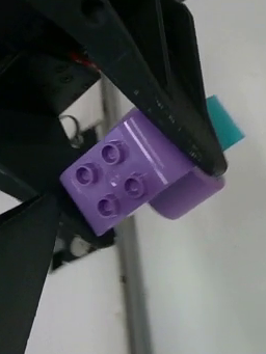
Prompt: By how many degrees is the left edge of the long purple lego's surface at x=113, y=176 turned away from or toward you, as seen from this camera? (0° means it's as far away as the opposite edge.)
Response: 31 deg away from me

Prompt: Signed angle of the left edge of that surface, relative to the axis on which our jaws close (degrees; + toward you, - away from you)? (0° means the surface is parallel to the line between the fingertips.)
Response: -19

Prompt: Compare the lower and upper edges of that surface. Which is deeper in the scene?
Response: the lower edge

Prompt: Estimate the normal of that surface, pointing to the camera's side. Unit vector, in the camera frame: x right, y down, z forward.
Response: [-0.46, 0.25, -0.85]

